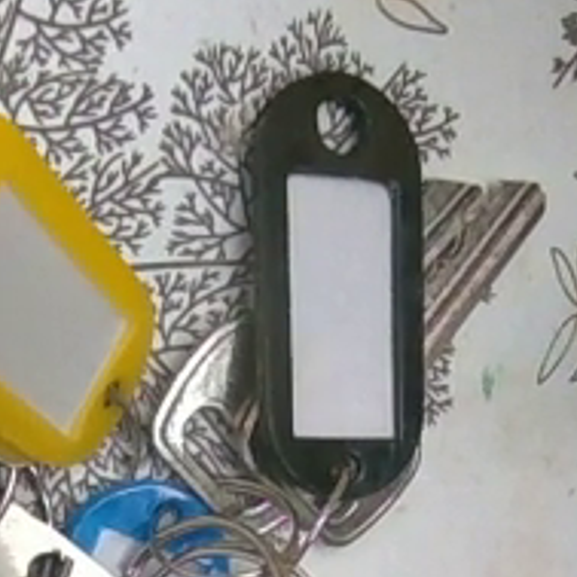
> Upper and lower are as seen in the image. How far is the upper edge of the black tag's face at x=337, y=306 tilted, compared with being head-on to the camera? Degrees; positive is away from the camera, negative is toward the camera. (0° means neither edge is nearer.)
7
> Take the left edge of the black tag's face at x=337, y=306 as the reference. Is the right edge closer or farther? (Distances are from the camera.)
farther
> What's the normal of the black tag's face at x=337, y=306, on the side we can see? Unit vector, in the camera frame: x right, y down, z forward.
x=0.46, y=-0.13, z=-0.88
